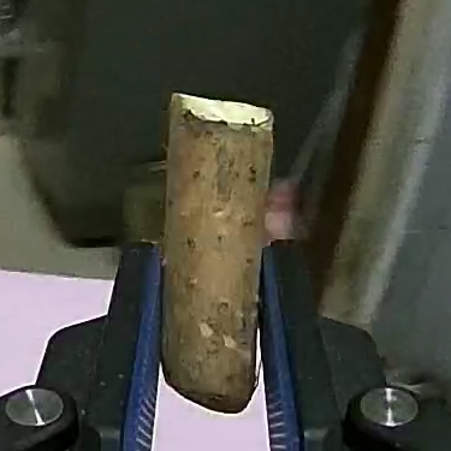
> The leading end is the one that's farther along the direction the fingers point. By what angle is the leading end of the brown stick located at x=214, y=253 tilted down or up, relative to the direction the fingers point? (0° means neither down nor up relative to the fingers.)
up by 58°
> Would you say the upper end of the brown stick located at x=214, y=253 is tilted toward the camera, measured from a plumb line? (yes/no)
no
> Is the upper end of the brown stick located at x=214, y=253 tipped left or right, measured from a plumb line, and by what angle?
left by 10°
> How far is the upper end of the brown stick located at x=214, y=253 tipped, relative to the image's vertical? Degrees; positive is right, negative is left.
4
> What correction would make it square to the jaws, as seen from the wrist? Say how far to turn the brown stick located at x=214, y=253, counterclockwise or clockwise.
turn it counterclockwise by 5°
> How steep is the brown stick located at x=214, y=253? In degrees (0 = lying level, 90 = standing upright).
58°
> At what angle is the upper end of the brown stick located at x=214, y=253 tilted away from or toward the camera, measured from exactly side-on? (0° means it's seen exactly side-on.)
away by 3°
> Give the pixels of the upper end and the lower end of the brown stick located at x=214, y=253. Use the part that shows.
x=224, y=96 and x=202, y=410
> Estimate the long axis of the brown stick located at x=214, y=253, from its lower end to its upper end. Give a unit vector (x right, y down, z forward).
x=0.06, y=-0.99, z=0.09
